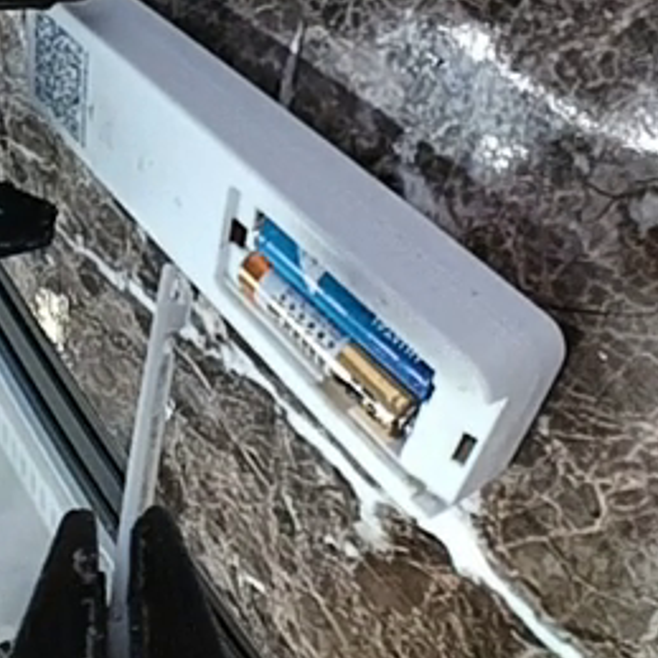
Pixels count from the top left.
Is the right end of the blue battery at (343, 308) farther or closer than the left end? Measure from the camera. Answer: Closer
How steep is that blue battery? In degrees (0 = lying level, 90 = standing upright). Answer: 0°
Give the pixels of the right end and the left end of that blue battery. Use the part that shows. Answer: (433, 391) and (252, 225)
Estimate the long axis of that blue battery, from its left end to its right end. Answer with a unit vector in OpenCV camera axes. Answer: (0.64, 0.61, -0.47)
